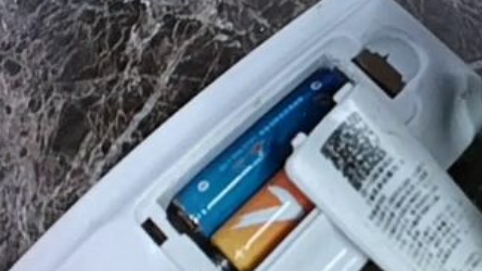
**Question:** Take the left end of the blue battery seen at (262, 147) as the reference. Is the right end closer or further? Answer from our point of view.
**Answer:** Further.

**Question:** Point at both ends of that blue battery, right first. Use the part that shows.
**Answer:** (340, 72) and (185, 225)

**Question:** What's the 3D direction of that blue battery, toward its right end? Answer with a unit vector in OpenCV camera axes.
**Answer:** x=0.70, y=-0.65, z=0.29

